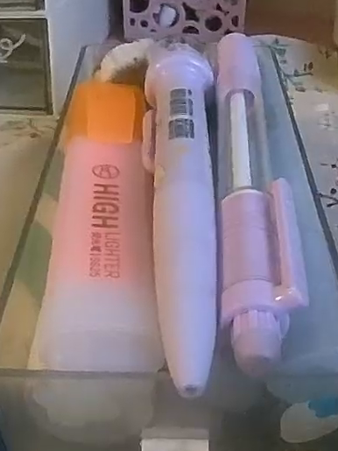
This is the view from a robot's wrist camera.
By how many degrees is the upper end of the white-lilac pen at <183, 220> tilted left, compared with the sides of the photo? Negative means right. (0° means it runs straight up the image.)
3
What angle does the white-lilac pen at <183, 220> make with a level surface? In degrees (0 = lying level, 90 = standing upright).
2°
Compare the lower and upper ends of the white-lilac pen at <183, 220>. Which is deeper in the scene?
Upper
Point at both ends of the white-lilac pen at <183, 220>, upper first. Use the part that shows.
<173, 44> and <193, 397>
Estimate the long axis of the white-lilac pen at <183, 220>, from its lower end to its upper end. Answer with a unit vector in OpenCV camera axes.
x=-0.02, y=-0.64, z=0.77
